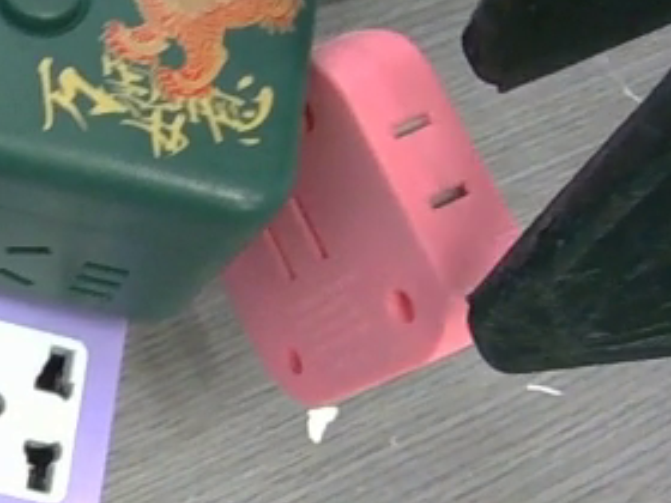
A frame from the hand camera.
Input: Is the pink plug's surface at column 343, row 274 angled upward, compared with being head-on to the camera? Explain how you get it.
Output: Normal (right, down, forward): x=-0.74, y=0.34, z=-0.58
Result: No.
